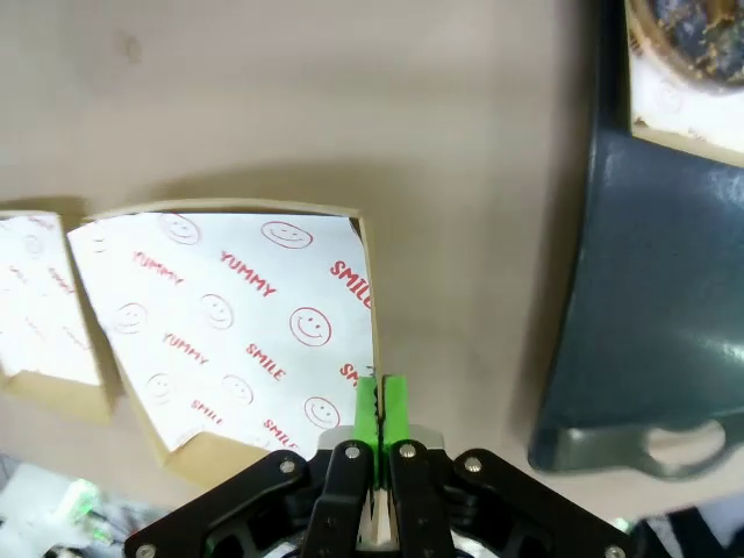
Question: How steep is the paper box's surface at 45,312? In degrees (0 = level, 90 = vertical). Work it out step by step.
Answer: Normal (right, down, forward): x=-0.04, y=0.38, z=-0.92
Up: x=-0.06, y=0.37, z=-0.93
Result: 1°.

